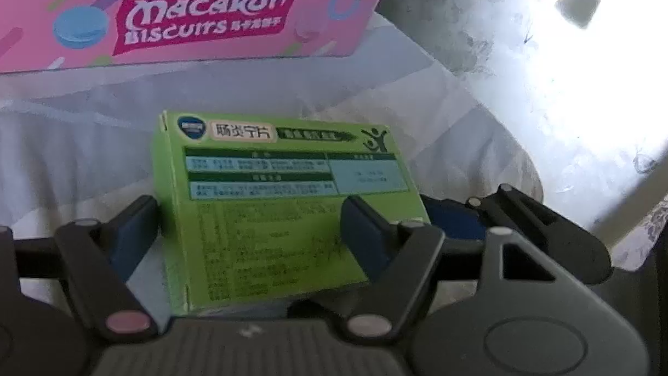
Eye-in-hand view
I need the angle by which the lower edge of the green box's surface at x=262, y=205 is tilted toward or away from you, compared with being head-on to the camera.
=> 24 degrees toward
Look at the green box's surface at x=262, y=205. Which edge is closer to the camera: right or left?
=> Left
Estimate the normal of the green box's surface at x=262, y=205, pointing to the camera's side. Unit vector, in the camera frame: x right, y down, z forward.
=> [0.53, -0.41, -0.74]
